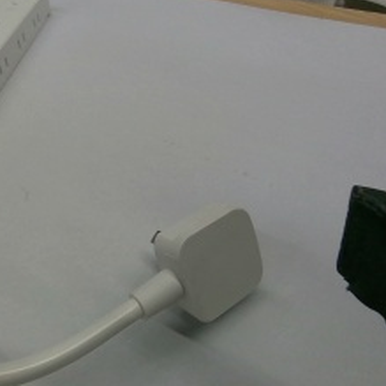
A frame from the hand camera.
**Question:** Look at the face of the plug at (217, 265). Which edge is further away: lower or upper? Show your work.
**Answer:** Normal (right, down, forward): x=0.60, y=0.17, z=-0.78
Result: lower

